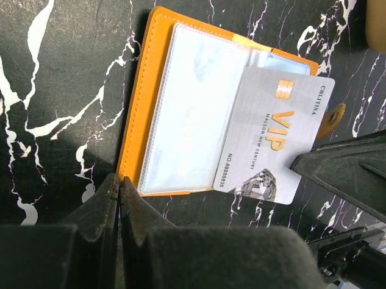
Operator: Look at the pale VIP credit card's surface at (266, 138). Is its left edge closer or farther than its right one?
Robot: closer
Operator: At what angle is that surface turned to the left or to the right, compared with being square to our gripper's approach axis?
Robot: 6 degrees left
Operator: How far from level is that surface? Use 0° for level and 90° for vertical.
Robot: 32 degrees
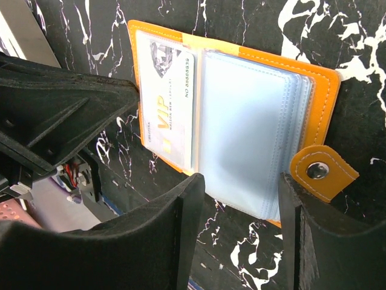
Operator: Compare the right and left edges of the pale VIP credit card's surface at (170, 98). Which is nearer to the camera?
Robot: right
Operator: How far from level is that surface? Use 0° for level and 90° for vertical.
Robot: 2 degrees
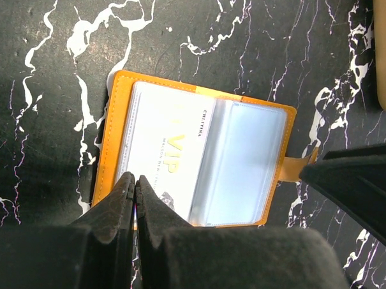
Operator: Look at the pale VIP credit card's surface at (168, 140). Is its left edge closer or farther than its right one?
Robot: closer
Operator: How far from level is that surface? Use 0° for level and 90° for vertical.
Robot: 1 degree
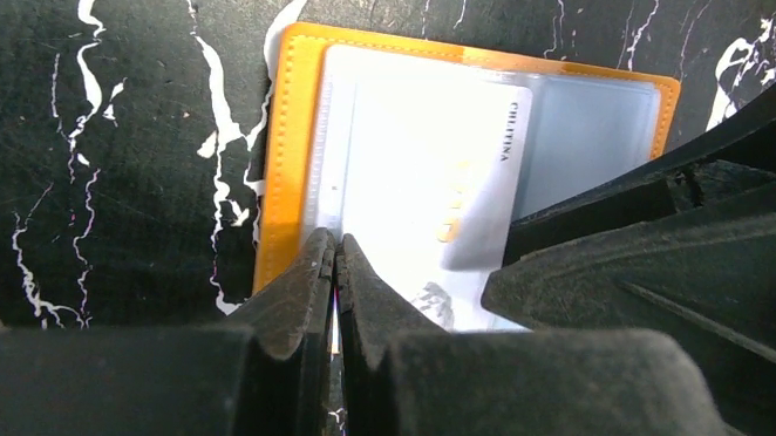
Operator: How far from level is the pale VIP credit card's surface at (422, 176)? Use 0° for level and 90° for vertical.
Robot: 7 degrees
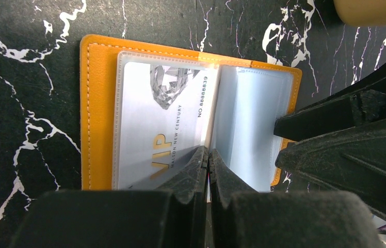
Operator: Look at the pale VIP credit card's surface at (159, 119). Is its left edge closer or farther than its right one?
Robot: closer
